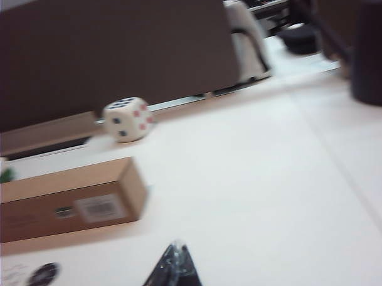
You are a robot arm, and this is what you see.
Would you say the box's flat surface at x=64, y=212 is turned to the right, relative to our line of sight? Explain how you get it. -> Normal (right, down, forward): x=-0.13, y=0.44, z=-0.89
Result: No
